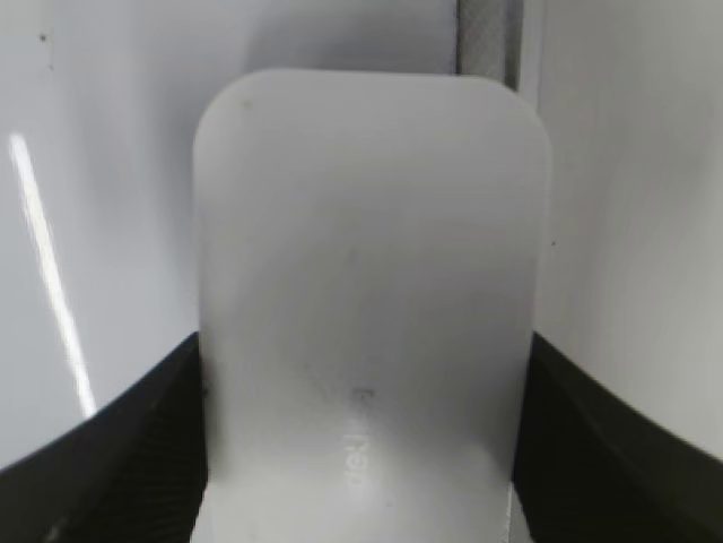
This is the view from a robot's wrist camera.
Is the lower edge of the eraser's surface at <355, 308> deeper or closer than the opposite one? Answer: Deeper
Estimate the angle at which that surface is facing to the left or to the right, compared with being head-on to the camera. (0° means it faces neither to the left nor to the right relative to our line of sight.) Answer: Left by 2°
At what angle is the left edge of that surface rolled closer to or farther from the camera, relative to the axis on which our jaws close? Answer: Farther by 3°
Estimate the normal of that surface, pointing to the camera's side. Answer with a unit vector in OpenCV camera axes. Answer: [-0.02, 0.26, -0.96]
